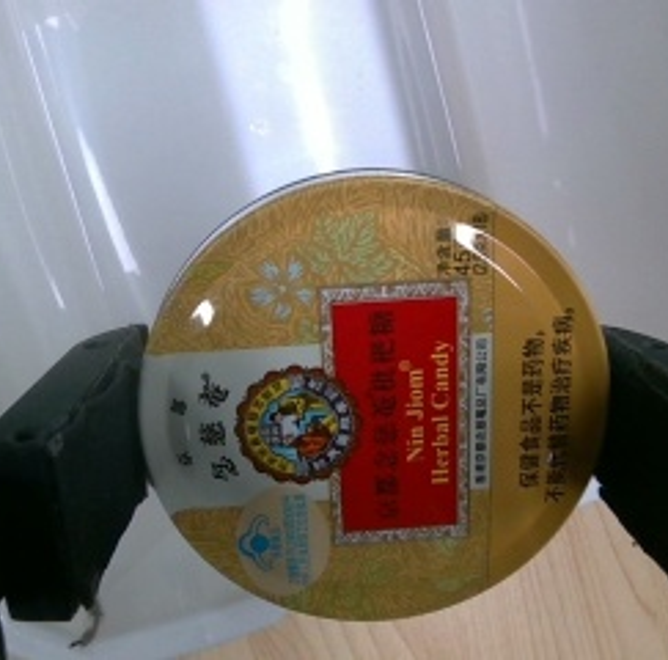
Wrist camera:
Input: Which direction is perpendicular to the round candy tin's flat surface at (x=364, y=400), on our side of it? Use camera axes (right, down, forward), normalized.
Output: x=0.05, y=0.19, z=-0.98
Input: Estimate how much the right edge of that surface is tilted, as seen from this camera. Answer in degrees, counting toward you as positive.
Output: -6
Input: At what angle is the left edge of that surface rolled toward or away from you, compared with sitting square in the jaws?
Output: 1° toward me
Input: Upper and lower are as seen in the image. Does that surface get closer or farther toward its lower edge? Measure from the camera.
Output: farther
